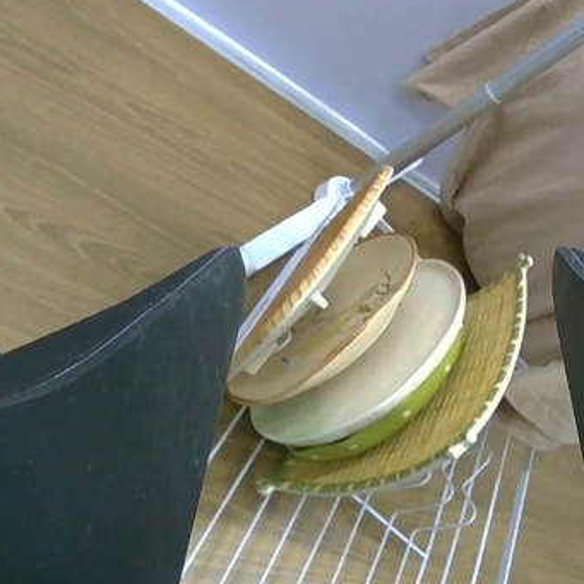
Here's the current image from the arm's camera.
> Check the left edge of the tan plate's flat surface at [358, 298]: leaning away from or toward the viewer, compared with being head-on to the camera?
Away
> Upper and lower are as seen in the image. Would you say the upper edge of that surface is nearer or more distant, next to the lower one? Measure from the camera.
More distant
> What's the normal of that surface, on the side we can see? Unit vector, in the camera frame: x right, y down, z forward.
[-0.69, -0.64, -0.34]
